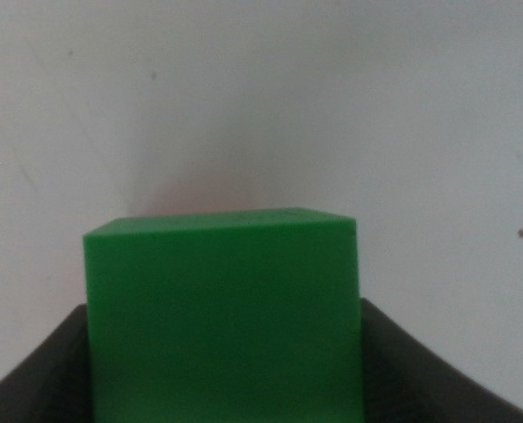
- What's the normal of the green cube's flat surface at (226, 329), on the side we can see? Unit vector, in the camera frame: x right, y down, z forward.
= [0.15, -0.05, -0.99]
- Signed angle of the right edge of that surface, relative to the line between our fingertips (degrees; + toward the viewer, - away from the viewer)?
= -3
